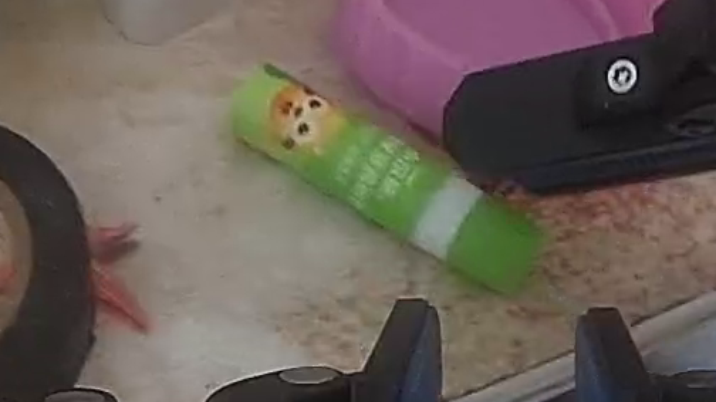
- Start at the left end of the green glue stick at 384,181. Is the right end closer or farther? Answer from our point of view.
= Closer
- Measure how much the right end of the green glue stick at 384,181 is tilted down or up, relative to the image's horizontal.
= 32° down
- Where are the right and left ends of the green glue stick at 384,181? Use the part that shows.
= 533,273 and 236,87
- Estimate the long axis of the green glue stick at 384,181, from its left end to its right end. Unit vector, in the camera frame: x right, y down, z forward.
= x=0.83, y=0.52, z=-0.21
